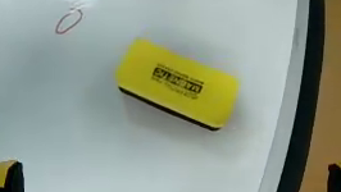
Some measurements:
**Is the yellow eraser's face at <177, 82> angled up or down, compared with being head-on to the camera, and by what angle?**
22 degrees up

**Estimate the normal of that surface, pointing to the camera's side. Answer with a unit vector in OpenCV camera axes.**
[0.03, -0.32, -0.95]

